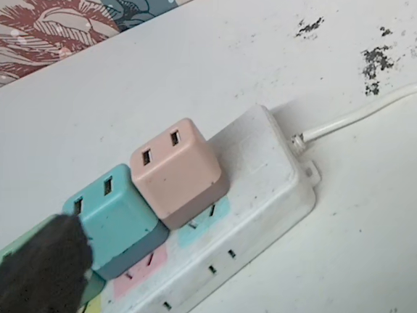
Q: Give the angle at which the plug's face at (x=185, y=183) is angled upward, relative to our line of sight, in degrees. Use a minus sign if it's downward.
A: -40
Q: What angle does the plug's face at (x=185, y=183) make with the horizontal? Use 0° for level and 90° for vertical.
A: 90 deg
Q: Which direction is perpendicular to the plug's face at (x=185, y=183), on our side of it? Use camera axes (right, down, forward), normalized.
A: (0.23, 0.59, -0.77)
